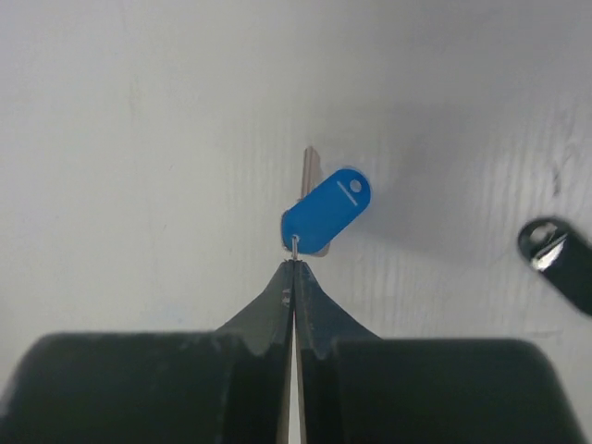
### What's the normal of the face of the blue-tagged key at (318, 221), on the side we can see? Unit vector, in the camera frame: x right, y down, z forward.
x=-0.31, y=-0.03, z=-0.95

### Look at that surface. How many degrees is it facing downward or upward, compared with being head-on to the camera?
up by 2 degrees

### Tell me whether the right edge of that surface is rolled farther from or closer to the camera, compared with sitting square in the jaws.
closer

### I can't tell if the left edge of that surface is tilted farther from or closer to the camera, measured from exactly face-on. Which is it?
farther

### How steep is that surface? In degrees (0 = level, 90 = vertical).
17 degrees

